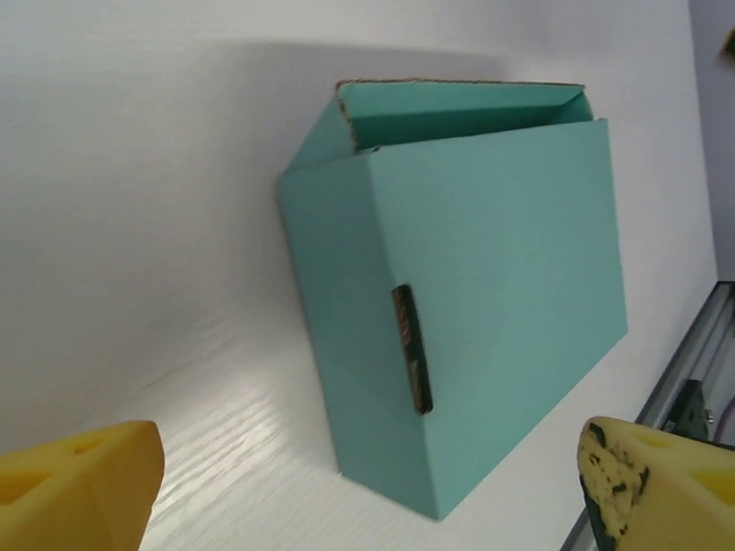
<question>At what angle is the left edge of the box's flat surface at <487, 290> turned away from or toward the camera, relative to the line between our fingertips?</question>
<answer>41 degrees toward</answer>
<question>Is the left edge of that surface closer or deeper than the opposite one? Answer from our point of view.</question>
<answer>closer</answer>
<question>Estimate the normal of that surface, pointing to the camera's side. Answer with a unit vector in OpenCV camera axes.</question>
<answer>(0.65, -0.01, -0.76)</answer>
